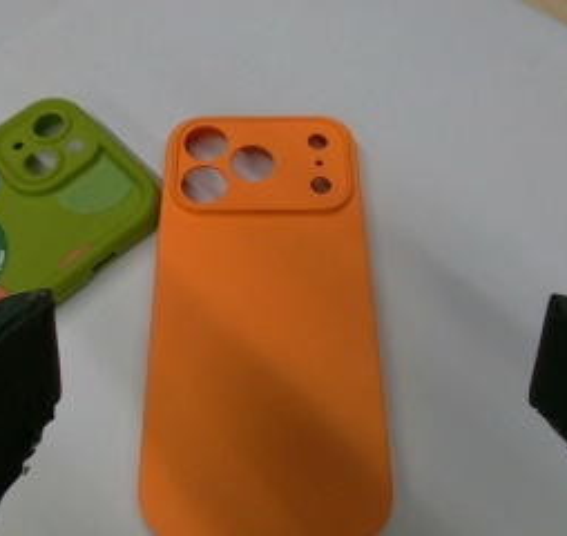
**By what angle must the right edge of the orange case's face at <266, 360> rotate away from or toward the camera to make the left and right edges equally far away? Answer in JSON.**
{"turn": "toward", "degrees": 1}

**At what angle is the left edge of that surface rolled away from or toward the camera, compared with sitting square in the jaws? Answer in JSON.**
{"direction": "away", "degrees": 2}

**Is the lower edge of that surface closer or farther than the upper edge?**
Closer

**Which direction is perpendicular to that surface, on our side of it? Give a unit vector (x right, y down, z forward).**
(0.04, -0.39, -0.92)

